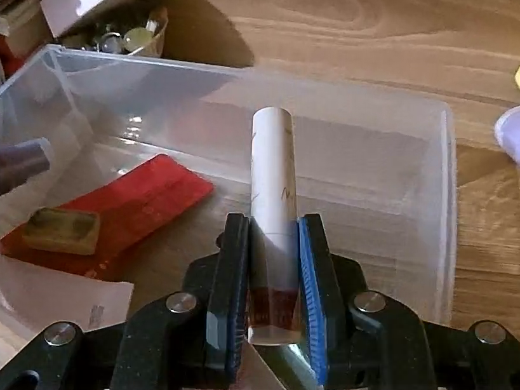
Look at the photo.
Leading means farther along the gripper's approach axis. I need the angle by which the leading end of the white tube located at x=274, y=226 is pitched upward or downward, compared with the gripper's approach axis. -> 31° up.
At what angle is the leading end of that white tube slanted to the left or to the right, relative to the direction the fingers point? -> 1° right.
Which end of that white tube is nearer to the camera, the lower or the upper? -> Lower.
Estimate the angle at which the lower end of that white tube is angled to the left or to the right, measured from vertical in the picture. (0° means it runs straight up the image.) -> 1° left.
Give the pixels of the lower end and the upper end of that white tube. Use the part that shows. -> x=272, y=344 and x=275, y=107
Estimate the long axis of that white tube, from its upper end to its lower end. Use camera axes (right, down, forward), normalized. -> (-0.03, 0.82, -0.57)
